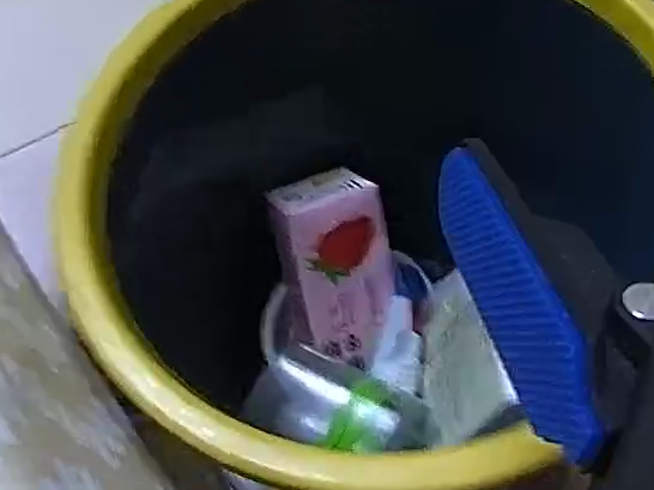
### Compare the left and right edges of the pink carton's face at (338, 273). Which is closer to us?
the left edge

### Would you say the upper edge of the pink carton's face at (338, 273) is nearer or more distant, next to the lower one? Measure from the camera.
nearer

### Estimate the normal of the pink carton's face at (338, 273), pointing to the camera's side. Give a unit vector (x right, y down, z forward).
x=0.33, y=0.32, z=-0.89

